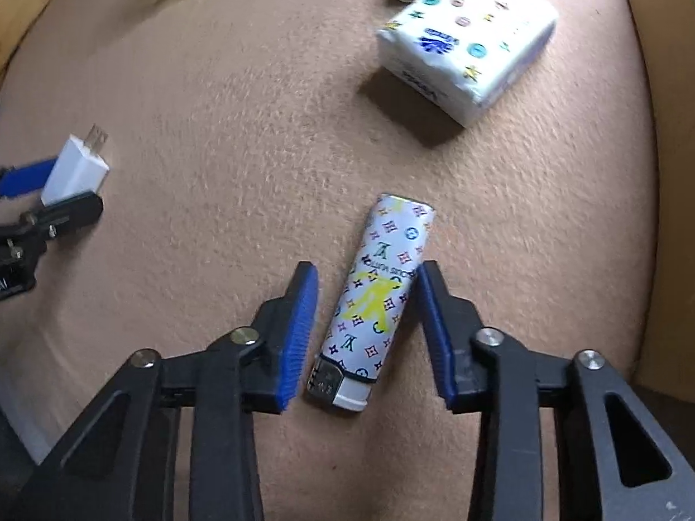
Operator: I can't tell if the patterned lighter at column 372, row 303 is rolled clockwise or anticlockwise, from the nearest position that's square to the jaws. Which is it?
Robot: clockwise
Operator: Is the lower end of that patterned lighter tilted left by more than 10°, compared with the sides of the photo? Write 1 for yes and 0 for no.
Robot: 1
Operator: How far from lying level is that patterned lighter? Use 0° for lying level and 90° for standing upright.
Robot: 2°
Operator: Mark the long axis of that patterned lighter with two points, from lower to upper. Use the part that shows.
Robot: column 334, row 407 and column 407, row 197
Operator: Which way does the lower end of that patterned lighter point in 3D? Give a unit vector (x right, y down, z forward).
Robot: [-0.33, 0.94, -0.07]
